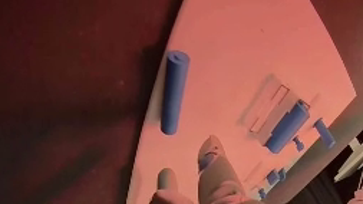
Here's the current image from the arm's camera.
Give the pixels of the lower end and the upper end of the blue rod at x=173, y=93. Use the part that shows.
x=167, y=134 and x=179, y=51
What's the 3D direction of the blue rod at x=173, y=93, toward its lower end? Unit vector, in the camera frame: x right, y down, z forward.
x=-0.17, y=0.81, z=0.56
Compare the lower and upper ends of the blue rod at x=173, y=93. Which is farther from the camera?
Lower.
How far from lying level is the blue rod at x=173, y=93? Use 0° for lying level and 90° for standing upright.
0°.
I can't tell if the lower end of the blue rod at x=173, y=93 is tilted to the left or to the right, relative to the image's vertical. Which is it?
Left.
